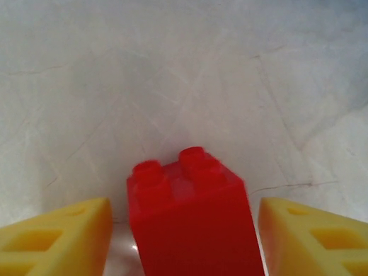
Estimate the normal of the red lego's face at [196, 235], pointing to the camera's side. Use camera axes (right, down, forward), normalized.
(0.13, 0.21, -0.97)
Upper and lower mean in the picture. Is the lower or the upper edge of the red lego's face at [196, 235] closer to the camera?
upper
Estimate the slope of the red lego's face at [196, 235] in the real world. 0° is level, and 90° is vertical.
6°
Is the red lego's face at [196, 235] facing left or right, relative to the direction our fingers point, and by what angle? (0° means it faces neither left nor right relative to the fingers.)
right by 7°
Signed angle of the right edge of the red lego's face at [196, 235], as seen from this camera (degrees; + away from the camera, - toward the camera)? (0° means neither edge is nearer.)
11
